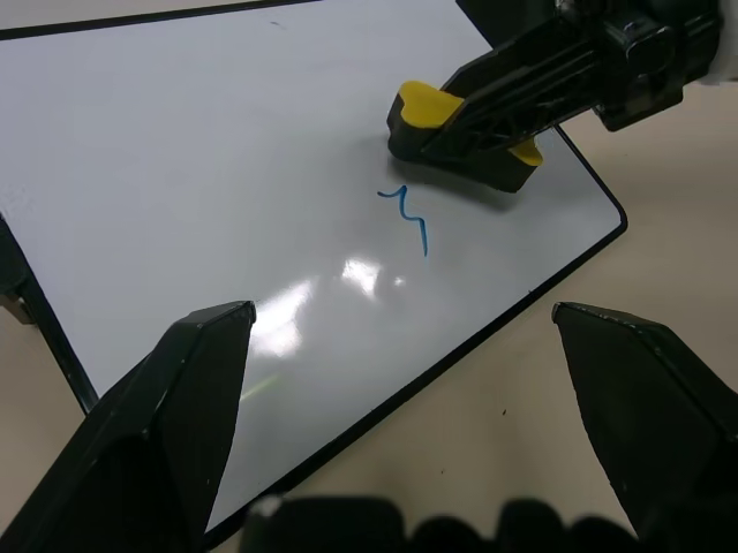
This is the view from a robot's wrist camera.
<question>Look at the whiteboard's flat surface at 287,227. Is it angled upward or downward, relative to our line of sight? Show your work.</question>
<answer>Normal (right, down, forward): [0.34, -0.41, -0.85]
Result: Up.</answer>
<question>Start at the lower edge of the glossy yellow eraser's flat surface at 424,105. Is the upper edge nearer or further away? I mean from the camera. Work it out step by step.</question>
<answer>Normal (right, down, forward): [0.12, -0.48, -0.87]
Result: Further away.</answer>
